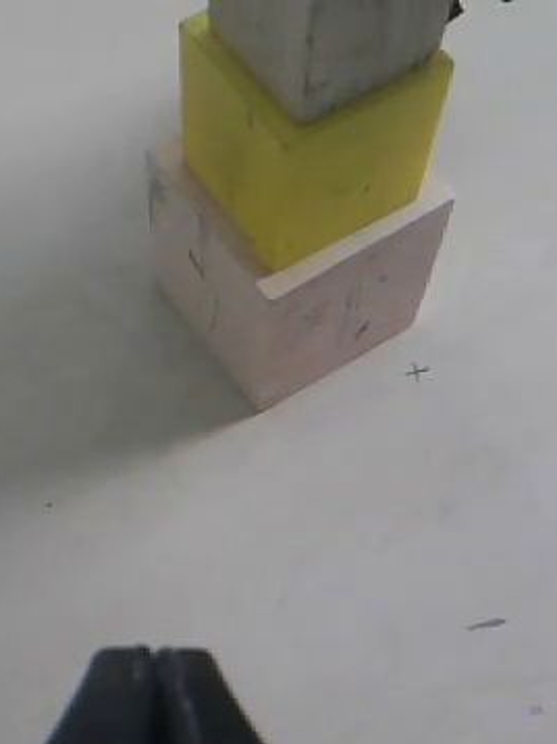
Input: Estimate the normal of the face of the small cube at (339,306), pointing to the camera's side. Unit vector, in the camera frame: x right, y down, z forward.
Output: (0.56, 0.72, -0.40)
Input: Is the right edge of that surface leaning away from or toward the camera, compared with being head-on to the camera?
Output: away
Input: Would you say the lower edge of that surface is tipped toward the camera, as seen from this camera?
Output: nope
